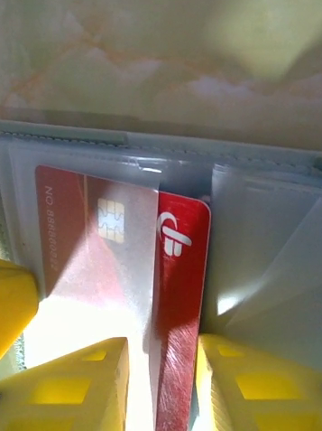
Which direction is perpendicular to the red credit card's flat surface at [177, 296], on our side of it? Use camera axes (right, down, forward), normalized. (-0.55, 0.27, -0.79)
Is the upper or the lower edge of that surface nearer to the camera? upper
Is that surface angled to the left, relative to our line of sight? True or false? true
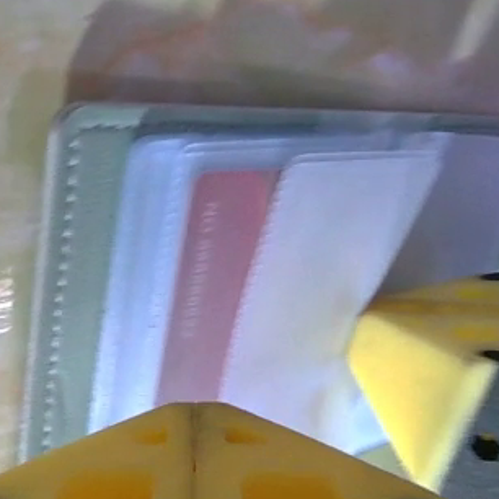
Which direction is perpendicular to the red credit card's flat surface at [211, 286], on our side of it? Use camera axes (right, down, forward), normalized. (0.62, 0.39, -0.68)
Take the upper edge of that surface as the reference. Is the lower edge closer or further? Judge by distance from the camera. further
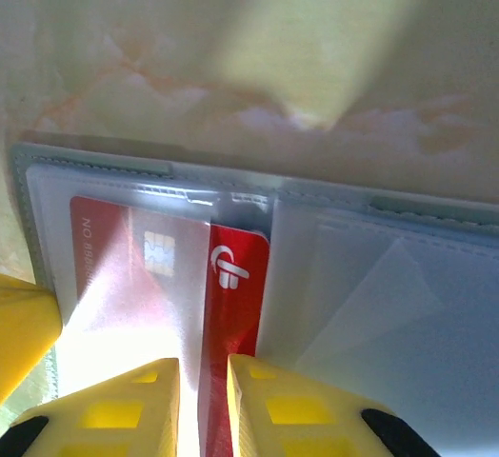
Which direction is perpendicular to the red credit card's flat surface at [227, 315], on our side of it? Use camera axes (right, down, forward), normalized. (-0.35, 0.34, -0.87)
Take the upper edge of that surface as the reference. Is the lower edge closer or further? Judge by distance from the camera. further
